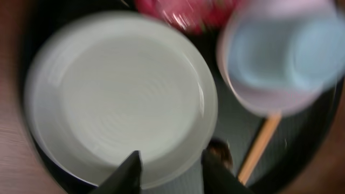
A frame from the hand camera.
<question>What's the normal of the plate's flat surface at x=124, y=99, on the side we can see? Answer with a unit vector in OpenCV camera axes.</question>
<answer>[0.17, 0.25, -0.95]</answer>
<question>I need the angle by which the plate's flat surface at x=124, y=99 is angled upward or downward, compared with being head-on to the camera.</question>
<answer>15 degrees down</answer>
